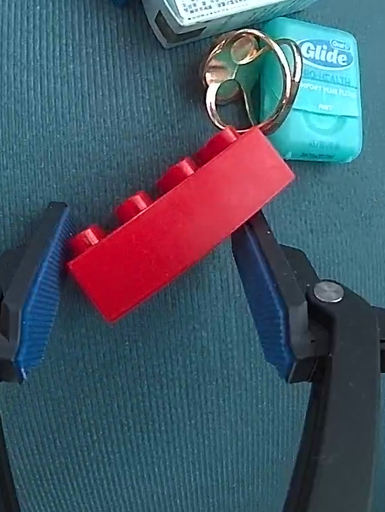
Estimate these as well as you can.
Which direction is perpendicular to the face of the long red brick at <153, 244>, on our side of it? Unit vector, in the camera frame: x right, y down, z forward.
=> (0.19, 0.13, -0.97)
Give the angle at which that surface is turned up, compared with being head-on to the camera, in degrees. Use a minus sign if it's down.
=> -6
